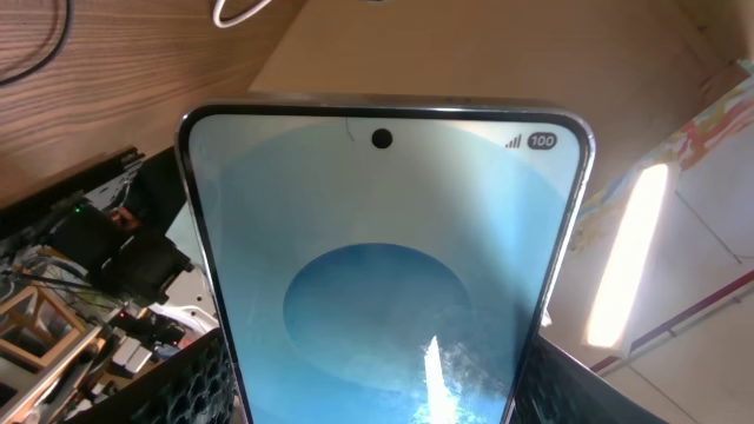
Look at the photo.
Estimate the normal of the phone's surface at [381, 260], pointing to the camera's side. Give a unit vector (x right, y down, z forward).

x=-0.03, y=0.44, z=-0.90

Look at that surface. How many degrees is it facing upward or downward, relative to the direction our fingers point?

0 degrees

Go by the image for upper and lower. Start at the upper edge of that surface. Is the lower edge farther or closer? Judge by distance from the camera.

farther

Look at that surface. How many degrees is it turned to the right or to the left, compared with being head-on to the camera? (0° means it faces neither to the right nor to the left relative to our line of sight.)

left by 1 degree

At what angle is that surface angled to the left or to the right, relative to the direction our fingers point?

left by 1 degree

